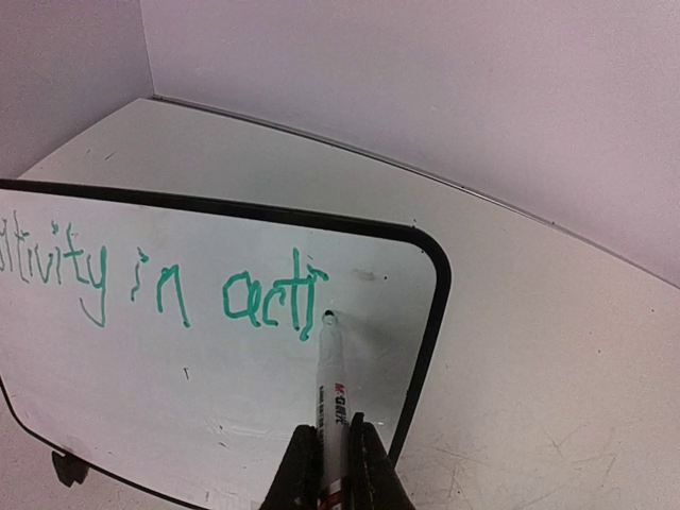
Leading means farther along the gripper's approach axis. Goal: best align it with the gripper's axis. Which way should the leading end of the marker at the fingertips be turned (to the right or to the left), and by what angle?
turn it 1° to the right
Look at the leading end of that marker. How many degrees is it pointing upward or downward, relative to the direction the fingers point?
6° downward
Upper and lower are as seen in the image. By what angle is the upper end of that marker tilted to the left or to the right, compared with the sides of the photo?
2° to the left
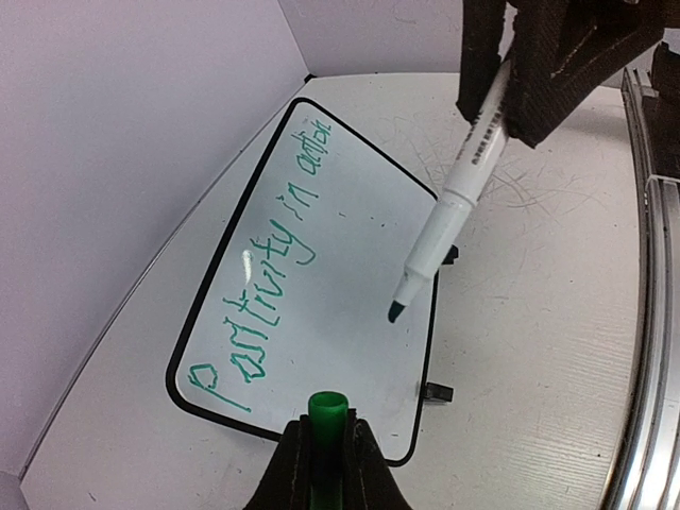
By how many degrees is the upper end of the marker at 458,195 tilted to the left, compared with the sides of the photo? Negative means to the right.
-25
